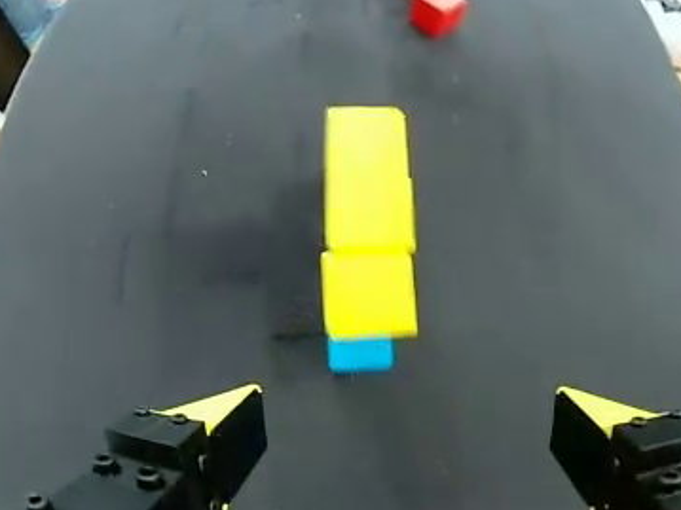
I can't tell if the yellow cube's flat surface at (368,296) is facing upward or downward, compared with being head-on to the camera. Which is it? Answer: Up.
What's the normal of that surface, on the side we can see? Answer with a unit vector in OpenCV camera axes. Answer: (0.01, -0.27, -0.96)
